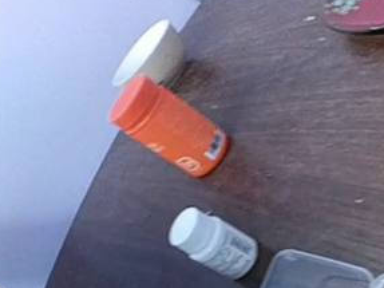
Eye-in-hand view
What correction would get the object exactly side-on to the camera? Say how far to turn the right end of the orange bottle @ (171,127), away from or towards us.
turn it towards us by 21°
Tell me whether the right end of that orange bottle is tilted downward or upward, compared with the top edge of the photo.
down
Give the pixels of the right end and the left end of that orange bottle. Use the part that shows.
(220,161) and (121,93)
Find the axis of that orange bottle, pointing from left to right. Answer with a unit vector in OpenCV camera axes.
x=0.75, y=0.53, z=0.41
